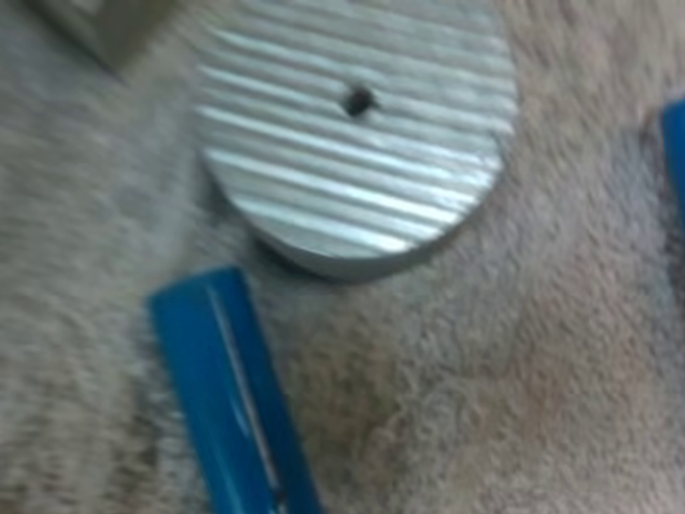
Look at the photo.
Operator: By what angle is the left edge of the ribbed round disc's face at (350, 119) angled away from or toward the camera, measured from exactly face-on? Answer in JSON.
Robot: {"direction": "away", "degrees": 1}
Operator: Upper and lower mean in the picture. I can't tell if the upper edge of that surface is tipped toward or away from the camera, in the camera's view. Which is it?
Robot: Away
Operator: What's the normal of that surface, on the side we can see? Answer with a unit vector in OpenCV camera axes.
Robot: (-0.02, -0.18, -0.98)
